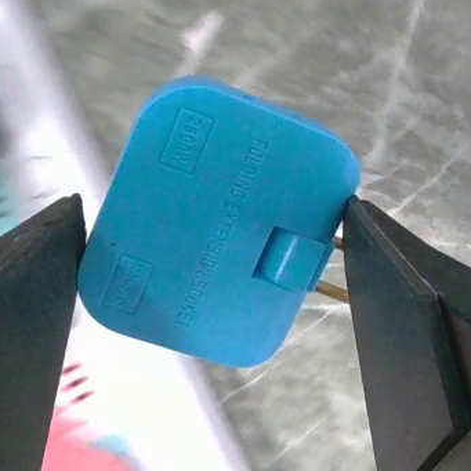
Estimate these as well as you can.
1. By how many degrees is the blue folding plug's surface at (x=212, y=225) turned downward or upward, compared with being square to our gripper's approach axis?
41 degrees upward
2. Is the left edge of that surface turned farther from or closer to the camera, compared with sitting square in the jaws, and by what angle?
4 degrees closer to the camera
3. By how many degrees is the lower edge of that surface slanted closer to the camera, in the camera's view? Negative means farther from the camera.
-17
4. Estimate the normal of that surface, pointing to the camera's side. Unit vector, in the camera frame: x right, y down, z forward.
x=0.06, y=0.31, z=-0.95
